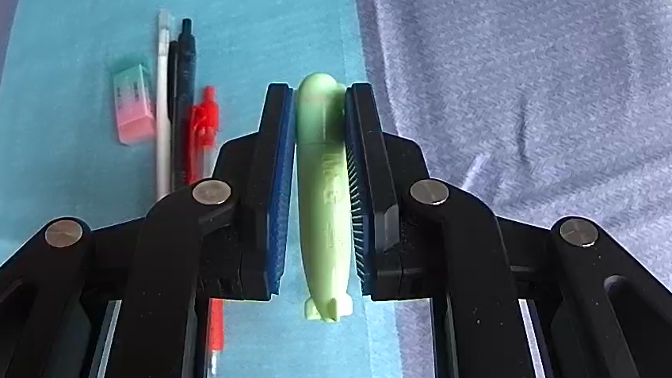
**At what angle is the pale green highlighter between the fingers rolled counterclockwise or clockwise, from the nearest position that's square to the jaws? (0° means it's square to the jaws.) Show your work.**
Ends: upper 317,73; lower 329,321
Axis, lower to upper (right, down, forward): x=-0.05, y=-0.99, z=-0.10
Fingers: x=-0.03, y=-0.65, z=0.76
Result: Counterclockwise by 4°

